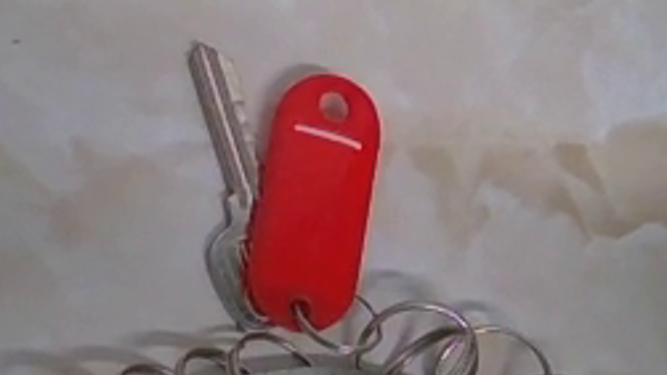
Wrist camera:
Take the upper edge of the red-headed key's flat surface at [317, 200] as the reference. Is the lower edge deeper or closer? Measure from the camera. Closer.
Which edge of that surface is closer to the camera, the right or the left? Left.
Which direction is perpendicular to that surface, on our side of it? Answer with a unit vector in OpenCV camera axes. x=0.45, y=-0.21, z=-0.87
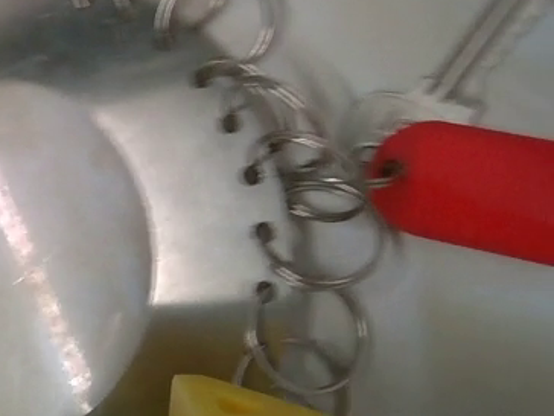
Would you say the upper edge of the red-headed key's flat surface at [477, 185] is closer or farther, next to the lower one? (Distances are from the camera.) Farther.
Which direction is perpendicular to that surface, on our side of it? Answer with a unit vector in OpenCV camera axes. x=0.01, y=-0.20, z=-0.98
